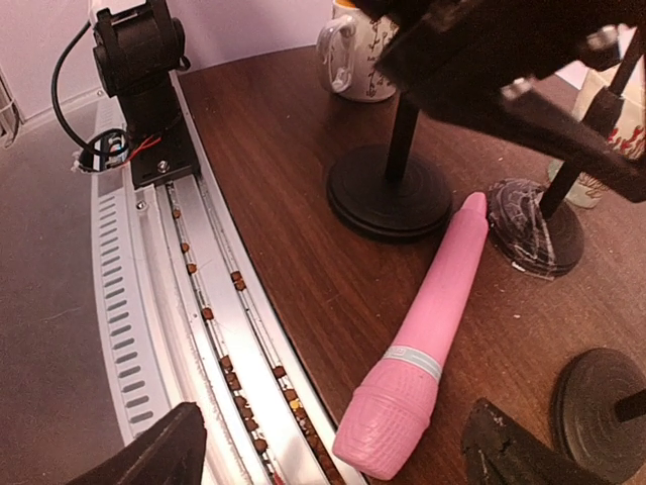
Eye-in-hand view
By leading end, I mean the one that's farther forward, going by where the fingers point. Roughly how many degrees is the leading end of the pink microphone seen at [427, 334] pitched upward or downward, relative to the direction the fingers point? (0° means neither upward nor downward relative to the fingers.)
21 deg upward
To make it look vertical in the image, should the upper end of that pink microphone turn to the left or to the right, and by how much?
turn it 24 deg to the left
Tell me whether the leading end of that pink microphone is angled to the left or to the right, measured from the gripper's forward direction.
to the right
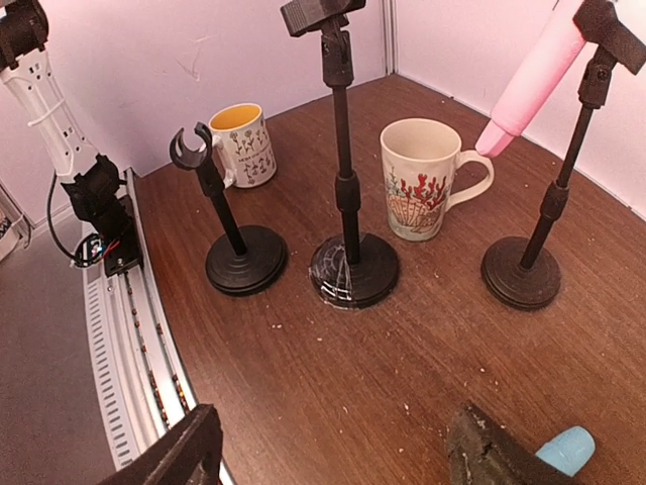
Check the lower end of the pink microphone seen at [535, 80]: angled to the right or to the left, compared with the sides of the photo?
to the left
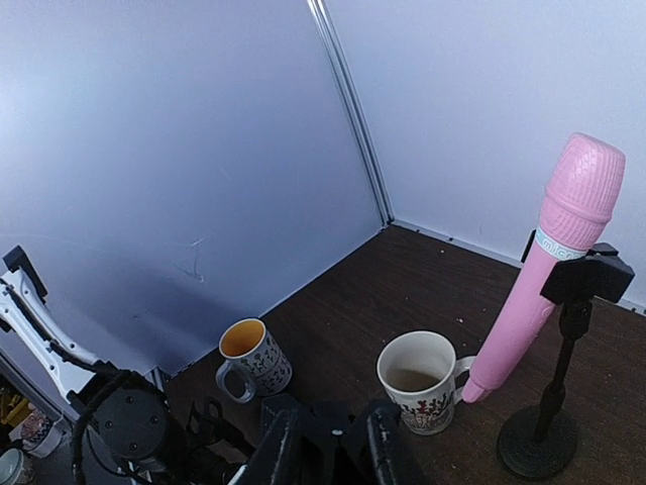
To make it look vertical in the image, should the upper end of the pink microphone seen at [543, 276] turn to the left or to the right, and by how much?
turn it 26 deg to the left
